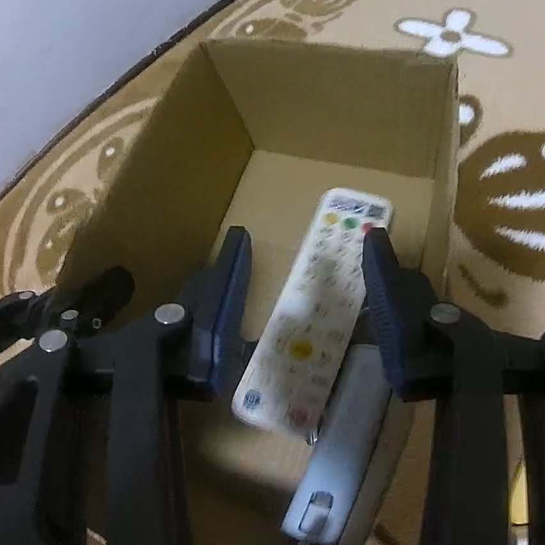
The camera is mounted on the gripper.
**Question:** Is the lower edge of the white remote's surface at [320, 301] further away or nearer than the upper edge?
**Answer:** Nearer

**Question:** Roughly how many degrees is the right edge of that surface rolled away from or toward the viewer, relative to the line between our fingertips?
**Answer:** 6 deg toward the viewer

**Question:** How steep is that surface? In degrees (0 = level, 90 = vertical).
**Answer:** 9 deg

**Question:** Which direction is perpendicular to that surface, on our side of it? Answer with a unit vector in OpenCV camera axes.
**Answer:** (-0.16, -0.34, -0.93)

